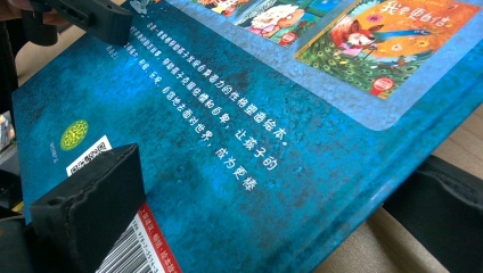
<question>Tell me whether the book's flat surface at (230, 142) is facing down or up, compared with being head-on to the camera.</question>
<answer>Up</answer>
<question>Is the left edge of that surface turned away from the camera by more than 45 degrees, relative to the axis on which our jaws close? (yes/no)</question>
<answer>No</answer>
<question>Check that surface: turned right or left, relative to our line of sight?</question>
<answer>Left</answer>
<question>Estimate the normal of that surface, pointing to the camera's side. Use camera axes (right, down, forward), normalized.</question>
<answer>[-0.35, -0.46, -0.82]</answer>
